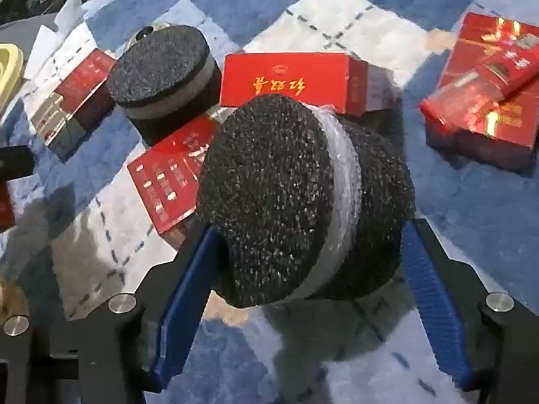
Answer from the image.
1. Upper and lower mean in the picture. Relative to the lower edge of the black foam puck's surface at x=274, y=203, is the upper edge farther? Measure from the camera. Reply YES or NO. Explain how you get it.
Normal (right, down, forward): (-0.65, -0.16, -0.74)
Result: YES
